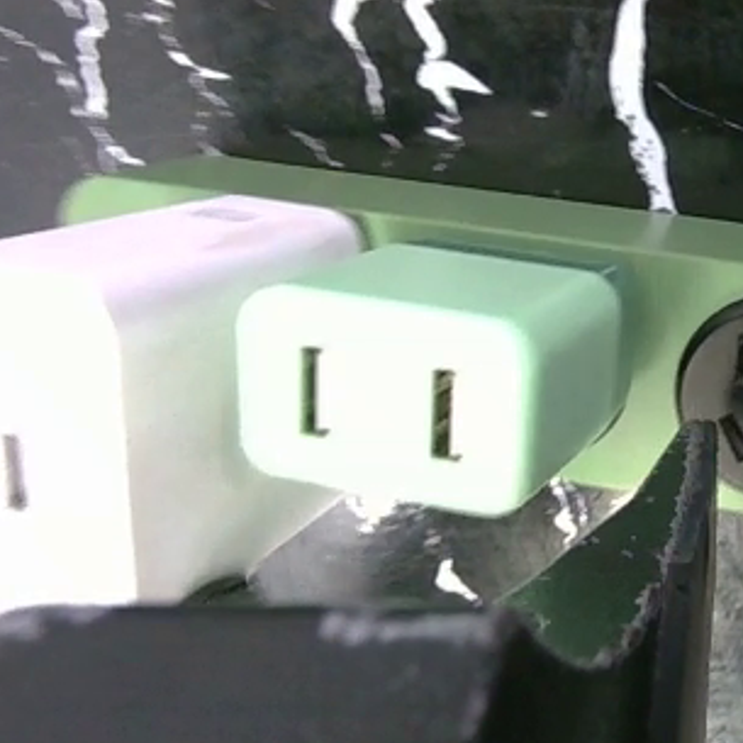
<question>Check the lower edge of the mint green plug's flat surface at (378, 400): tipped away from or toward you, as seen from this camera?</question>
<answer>Away</answer>
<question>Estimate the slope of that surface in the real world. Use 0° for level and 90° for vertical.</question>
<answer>9 degrees</answer>
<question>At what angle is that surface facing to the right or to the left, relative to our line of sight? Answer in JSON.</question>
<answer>{"direction": "left", "degrees": 31}</answer>
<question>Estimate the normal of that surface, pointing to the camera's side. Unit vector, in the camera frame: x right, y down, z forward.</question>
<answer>(-0.50, 0.22, -0.83)</answer>
